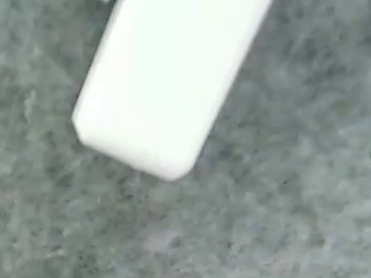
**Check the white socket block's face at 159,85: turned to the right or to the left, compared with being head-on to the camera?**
to the right

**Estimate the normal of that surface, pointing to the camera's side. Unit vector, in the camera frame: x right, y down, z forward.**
[0.22, 0.05, -0.97]

